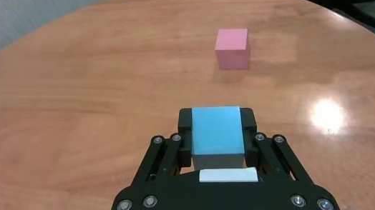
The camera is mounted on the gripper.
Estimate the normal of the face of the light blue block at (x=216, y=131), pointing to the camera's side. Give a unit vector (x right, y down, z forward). x=-0.12, y=-0.61, z=-0.79
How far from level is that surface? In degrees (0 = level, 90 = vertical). 8°.
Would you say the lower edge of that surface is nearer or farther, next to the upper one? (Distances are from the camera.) Nearer.
